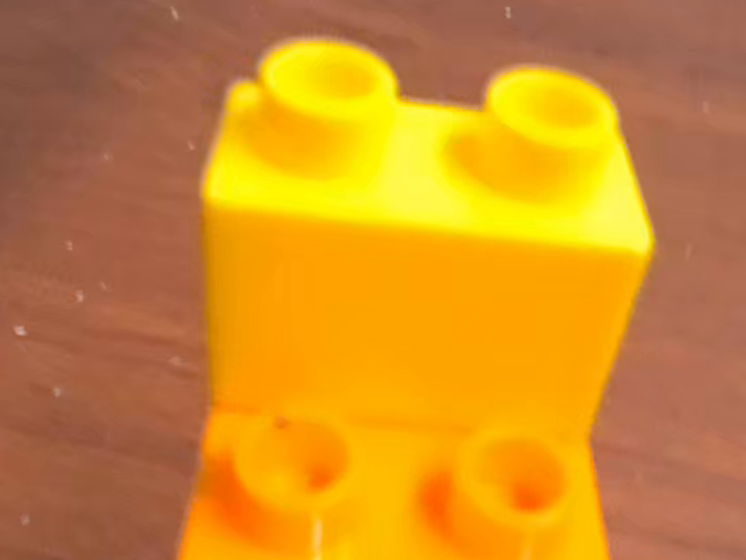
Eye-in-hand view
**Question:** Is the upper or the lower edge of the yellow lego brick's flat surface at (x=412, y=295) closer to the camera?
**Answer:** the upper edge

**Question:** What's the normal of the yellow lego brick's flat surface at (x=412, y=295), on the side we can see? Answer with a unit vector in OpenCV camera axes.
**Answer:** (-0.07, 0.57, -0.82)

